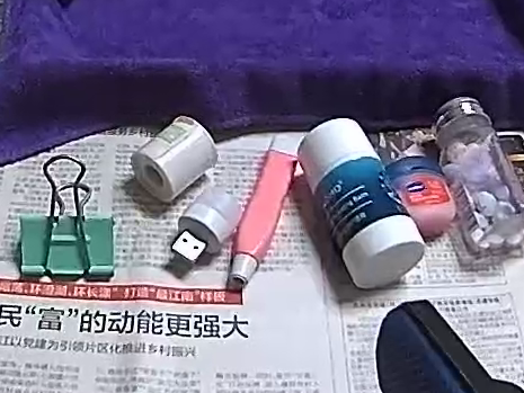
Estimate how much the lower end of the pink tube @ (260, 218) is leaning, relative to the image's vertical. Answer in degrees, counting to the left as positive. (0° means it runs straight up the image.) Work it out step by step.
Ends: lower (234, 289); upper (284, 145)
Result: 19

